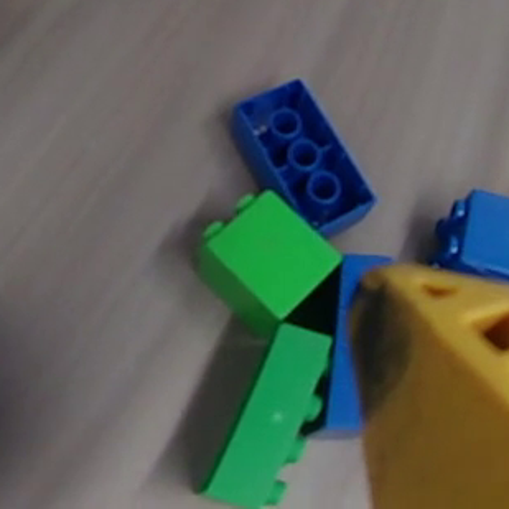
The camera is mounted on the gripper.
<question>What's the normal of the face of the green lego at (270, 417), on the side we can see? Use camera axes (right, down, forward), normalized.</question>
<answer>x=0.12, y=-0.34, z=-0.93</answer>
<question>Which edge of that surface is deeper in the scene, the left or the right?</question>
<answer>right</answer>
